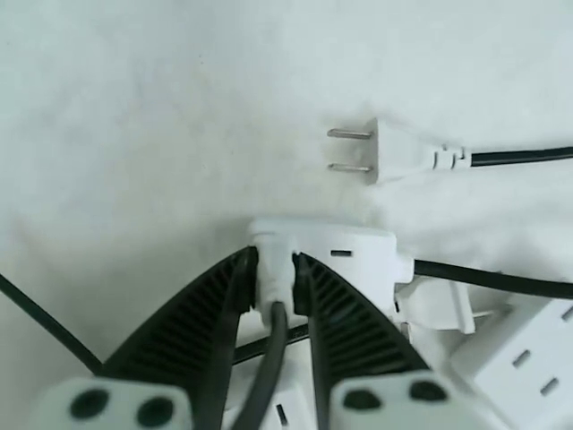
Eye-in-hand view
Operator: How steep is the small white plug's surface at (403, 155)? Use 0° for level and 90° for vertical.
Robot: 0°
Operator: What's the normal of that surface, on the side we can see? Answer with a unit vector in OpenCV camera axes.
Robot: (0.01, -0.05, -1.00)
